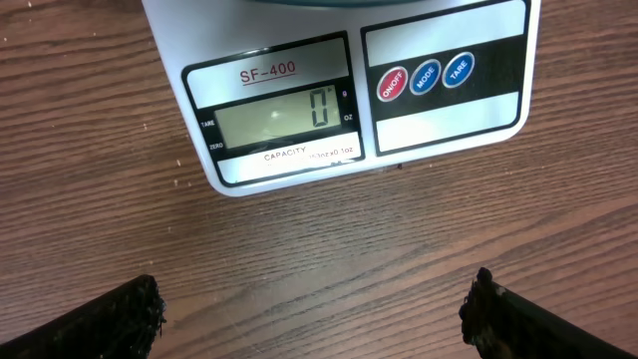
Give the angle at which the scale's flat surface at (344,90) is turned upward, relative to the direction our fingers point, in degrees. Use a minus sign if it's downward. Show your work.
Normal (right, down, forward): [0.08, 0.44, -0.90]
Fingers: [0.01, -0.44, 0.90]
Result: 0
